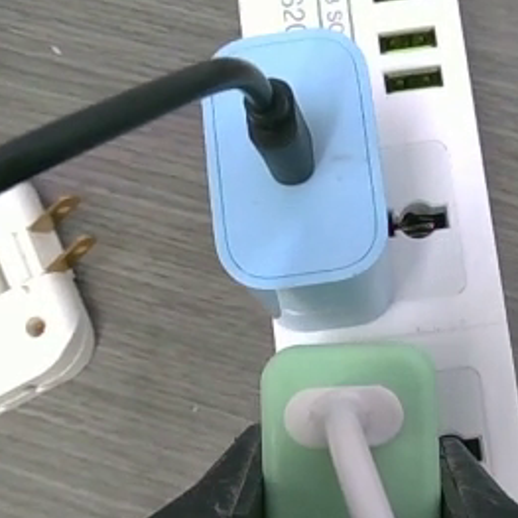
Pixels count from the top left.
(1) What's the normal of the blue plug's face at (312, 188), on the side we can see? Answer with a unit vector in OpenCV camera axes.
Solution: (-0.17, -0.26, -0.95)
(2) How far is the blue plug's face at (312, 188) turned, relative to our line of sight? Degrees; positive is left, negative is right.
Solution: 6
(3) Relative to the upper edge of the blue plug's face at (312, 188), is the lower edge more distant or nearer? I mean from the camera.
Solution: nearer
